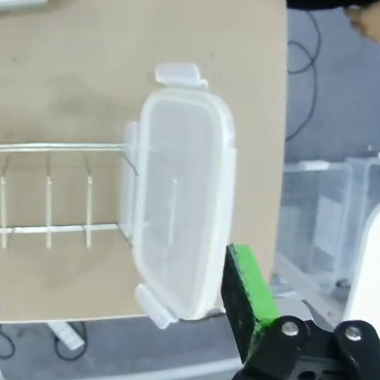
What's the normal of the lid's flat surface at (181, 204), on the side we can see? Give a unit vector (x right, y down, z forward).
x=-0.88, y=0.04, z=-0.48
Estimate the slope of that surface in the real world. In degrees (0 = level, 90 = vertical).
80°
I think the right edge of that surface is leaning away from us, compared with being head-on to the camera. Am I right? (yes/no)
no
